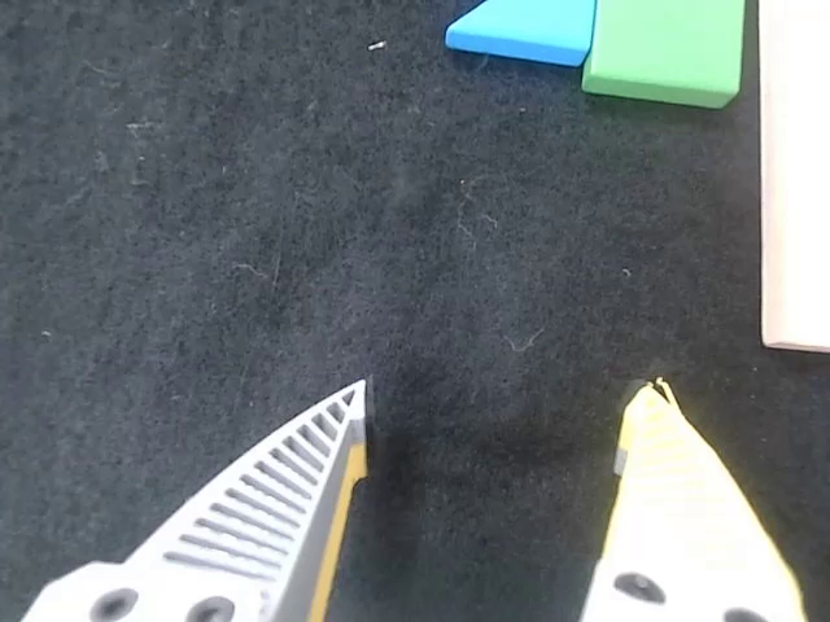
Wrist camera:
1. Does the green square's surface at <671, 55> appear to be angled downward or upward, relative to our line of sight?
Up.
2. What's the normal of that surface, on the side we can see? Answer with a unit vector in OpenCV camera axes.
x=0.03, y=-0.07, z=-1.00
